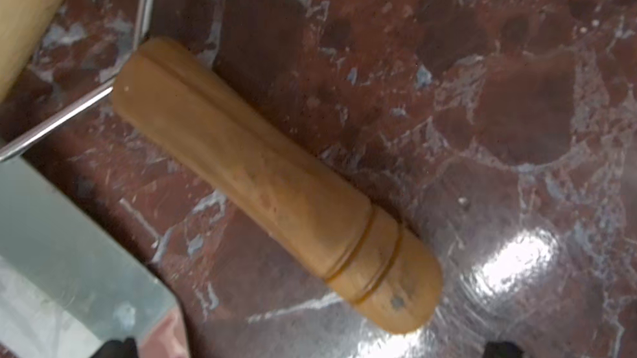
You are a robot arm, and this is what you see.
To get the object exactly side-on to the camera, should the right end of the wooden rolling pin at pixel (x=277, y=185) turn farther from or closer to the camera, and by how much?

Turn it 1° closer to the camera.

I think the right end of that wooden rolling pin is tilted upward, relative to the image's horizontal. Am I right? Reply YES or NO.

NO

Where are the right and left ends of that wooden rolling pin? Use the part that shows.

(x=432, y=313) and (x=127, y=61)

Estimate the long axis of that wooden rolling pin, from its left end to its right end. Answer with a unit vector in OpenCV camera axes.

[0.79, 0.60, 0.09]

